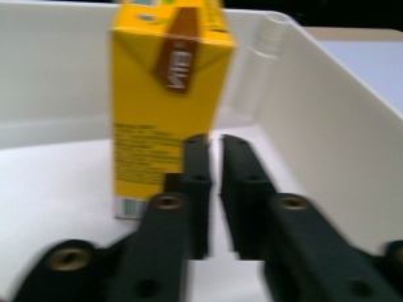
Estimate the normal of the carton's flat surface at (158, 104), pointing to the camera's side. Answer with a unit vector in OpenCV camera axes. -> (0.00, 0.63, -0.78)
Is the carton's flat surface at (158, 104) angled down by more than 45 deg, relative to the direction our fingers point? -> No.
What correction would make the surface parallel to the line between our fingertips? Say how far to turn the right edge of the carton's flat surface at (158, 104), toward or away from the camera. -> Turn it away from the camera by 1 deg.
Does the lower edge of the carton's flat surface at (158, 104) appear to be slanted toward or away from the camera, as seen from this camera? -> Away from the camera.
